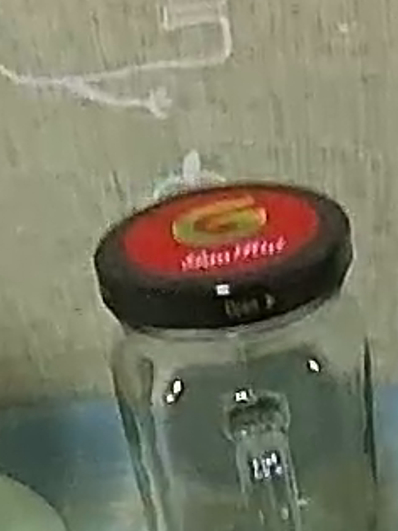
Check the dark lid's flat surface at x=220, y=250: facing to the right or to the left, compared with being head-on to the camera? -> left
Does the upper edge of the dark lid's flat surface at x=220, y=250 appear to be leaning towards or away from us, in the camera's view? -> away
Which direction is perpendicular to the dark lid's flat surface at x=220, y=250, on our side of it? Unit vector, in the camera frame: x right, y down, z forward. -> (-0.14, -0.87, -0.46)
